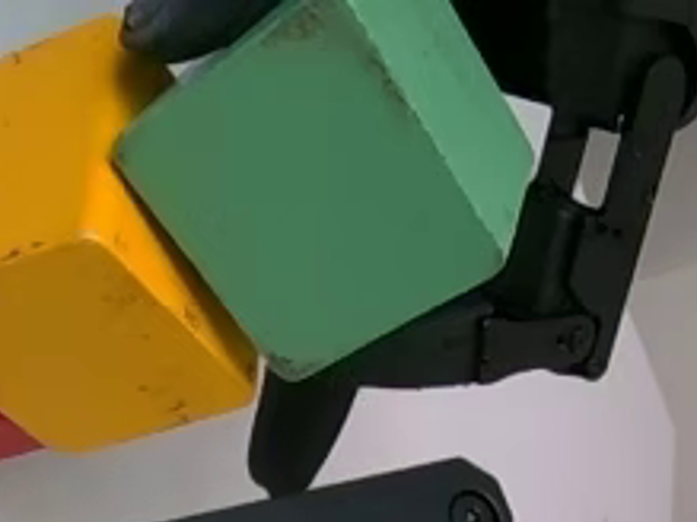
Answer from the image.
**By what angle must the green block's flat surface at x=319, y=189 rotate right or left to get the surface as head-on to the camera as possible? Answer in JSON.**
{"turn": "right", "degrees": 11}

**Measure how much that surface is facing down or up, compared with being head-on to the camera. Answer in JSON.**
{"direction": "down", "degrees": 27}

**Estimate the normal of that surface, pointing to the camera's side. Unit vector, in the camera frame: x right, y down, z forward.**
(-0.15, 0.49, -0.86)

